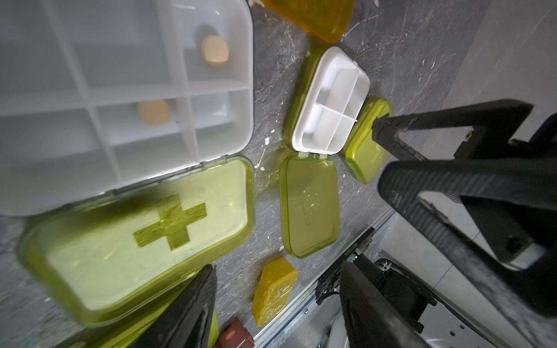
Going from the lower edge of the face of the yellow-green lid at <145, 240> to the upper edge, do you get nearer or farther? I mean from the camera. Nearer.
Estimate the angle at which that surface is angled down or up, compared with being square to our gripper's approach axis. Down by 9 deg.
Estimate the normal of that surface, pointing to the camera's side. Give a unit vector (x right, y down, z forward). (0.60, 0.49, -0.63)
